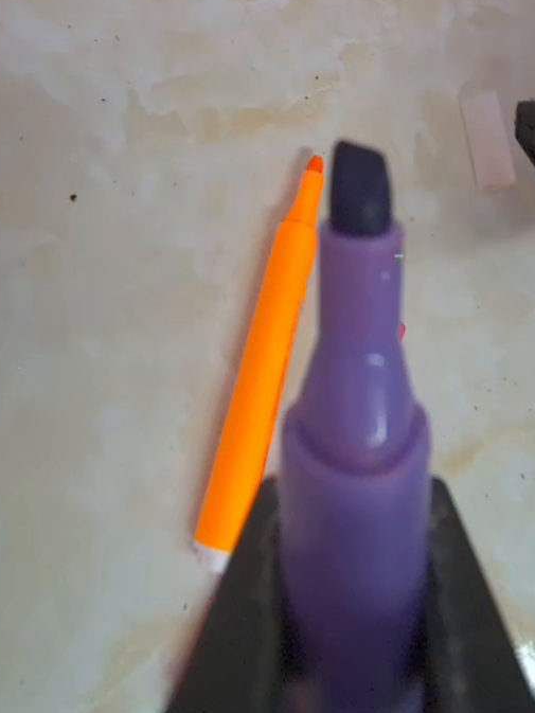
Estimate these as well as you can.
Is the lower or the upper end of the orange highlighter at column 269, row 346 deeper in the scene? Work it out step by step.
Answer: Ends: lower column 211, row 568; upper column 318, row 157
Axis, upper to lower (right, down, forward): x=-0.26, y=0.96, z=-0.13
Result: upper
